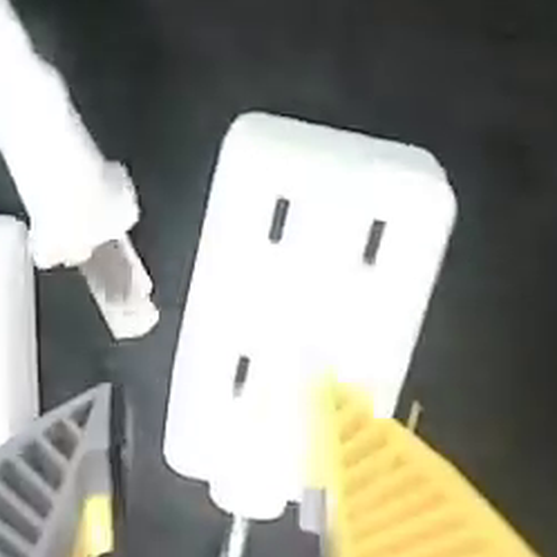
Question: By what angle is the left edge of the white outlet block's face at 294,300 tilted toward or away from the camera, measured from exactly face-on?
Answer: away from the camera by 2 degrees

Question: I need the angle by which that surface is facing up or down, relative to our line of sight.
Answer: down by 19 degrees

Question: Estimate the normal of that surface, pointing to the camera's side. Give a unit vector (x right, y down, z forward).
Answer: (-0.05, 0.31, -0.95)

